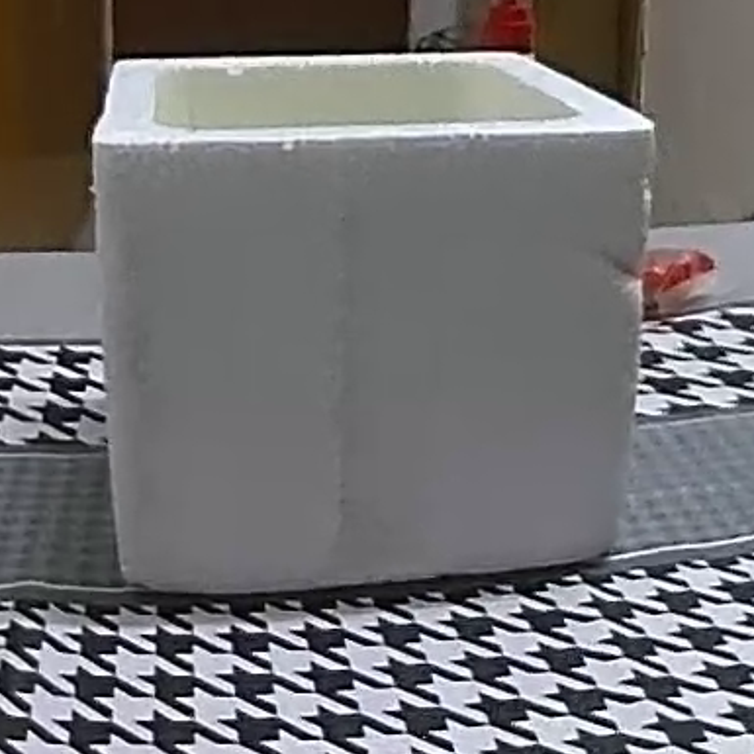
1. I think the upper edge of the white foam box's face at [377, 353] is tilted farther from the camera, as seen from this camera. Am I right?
No.
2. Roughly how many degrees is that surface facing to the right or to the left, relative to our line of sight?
11° to the right.
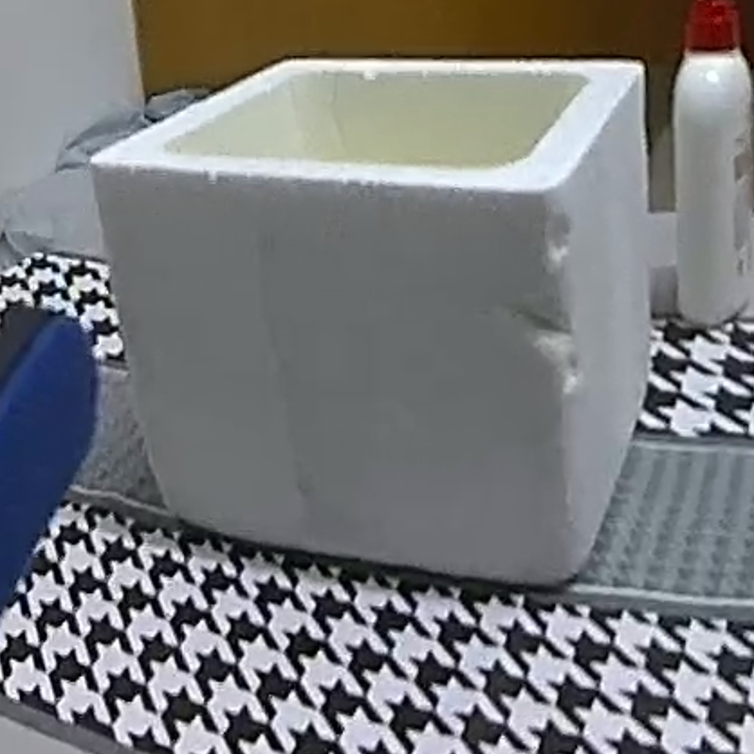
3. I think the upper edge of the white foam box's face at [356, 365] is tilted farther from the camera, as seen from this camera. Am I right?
No.
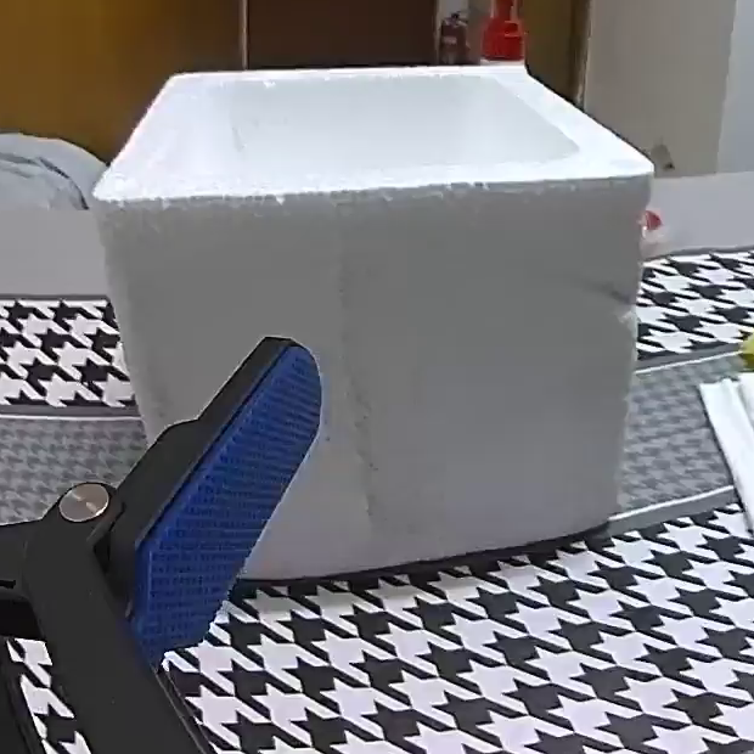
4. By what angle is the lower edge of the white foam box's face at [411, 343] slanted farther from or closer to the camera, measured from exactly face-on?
32° farther from the camera.
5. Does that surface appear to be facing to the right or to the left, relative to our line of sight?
To the right.
